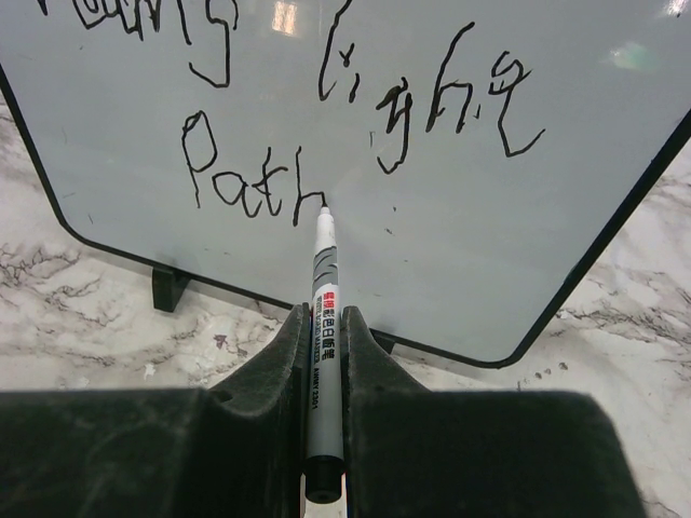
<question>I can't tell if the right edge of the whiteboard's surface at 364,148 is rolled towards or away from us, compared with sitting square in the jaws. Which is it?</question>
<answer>Towards.</answer>
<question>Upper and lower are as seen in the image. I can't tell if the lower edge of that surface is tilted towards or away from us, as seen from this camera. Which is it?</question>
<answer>Away.</answer>
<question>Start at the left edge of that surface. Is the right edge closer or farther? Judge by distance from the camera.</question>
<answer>Closer.</answer>
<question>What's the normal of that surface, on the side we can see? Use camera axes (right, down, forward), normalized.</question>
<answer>(-0.28, 0.63, -0.72)</answer>
